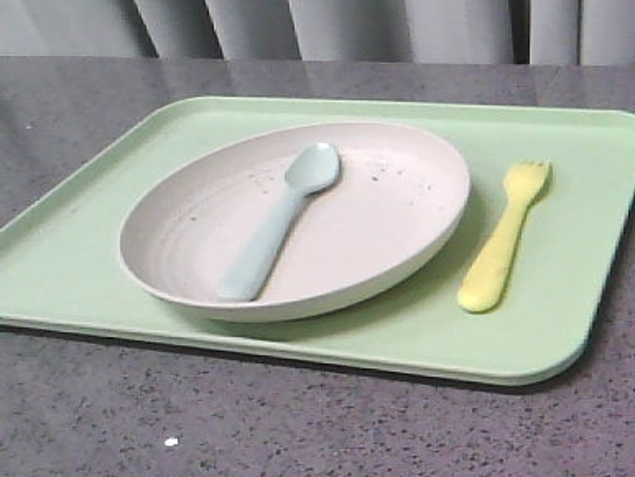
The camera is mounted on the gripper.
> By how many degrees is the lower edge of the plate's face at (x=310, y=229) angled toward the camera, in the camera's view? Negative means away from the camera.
59
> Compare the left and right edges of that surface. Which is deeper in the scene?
left
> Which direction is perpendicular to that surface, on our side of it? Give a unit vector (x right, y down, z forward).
x=-0.21, y=-0.83, z=-0.51
